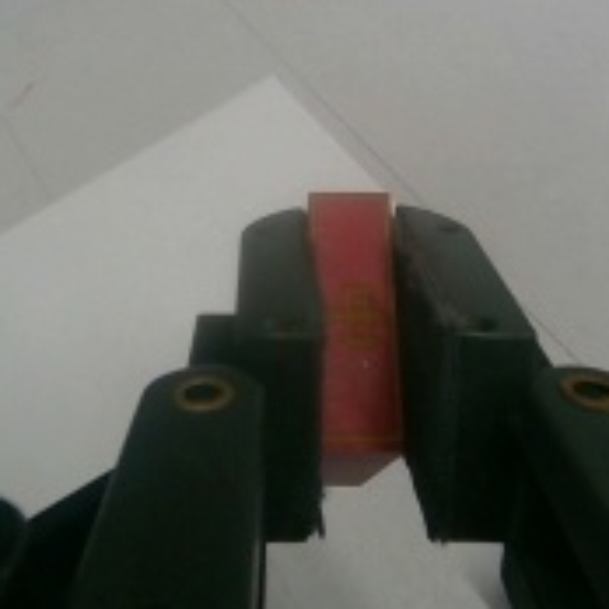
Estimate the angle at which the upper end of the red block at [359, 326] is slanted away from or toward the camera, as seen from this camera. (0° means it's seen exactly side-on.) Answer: away by 23 degrees
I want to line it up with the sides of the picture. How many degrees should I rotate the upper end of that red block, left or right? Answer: turn it right by 4 degrees
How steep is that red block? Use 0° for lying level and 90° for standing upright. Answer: 3 degrees
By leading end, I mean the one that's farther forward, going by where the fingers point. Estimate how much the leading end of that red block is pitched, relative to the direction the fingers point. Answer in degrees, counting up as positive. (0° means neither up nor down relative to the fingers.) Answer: 42
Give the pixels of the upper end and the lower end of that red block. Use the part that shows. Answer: [349, 191] and [369, 466]
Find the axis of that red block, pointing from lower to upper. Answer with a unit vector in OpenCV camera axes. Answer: (-0.03, -0.91, 0.41)
